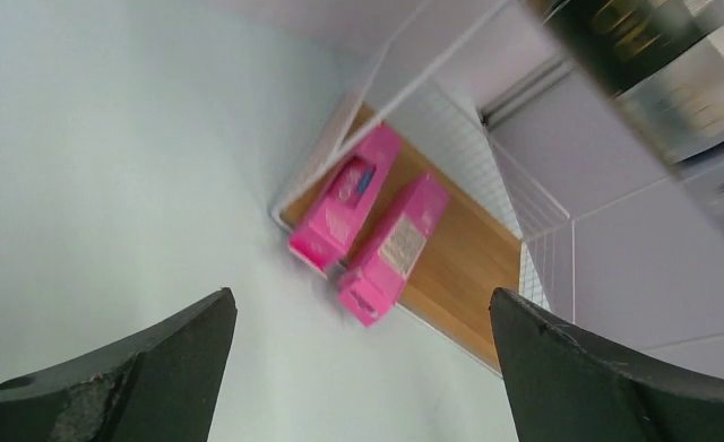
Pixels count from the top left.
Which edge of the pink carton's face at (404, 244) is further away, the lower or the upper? upper
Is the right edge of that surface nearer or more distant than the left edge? more distant
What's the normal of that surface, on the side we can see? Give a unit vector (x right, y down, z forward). [0.60, -0.39, -0.70]
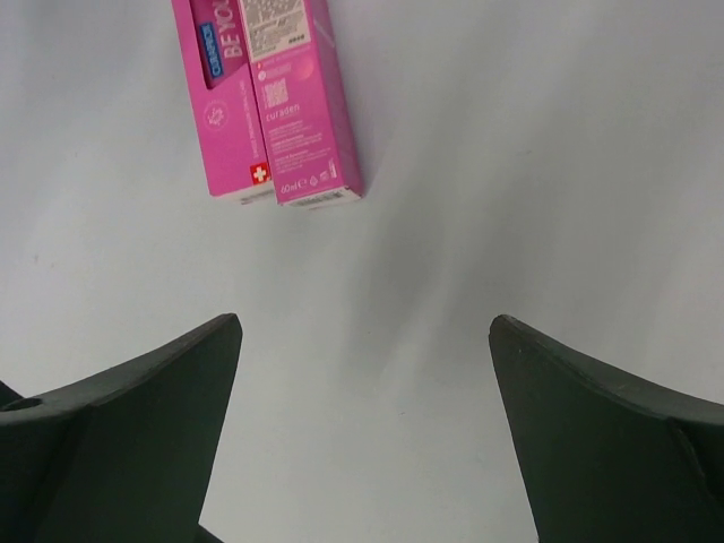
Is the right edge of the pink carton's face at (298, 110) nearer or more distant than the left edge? nearer
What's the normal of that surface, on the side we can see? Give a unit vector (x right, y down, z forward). [-0.28, 0.02, -0.96]
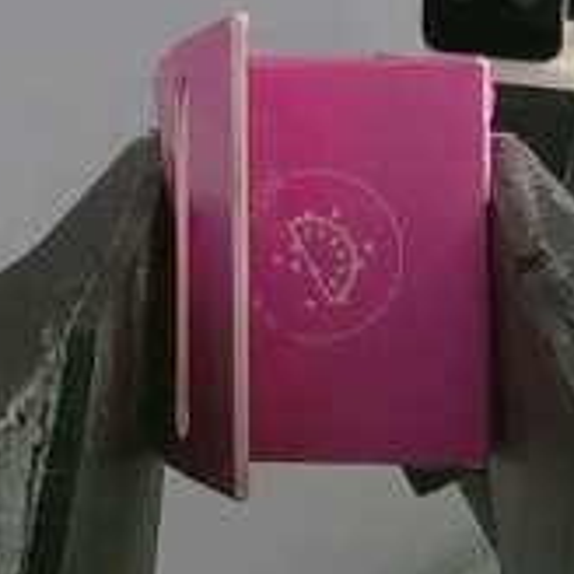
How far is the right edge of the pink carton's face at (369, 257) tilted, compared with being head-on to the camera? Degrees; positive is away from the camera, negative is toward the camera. 5
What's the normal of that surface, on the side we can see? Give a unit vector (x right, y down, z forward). [0.04, 0.00, -1.00]
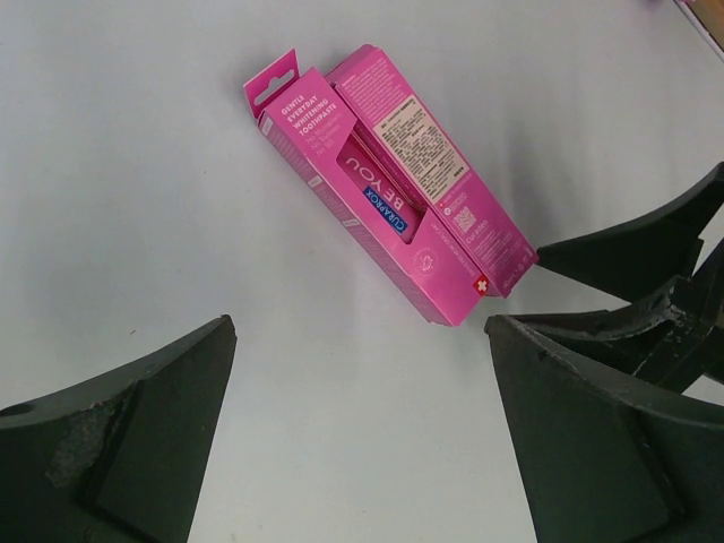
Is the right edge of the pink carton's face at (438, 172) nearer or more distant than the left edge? more distant
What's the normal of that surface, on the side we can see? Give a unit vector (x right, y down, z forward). [0.36, -0.01, -0.93]
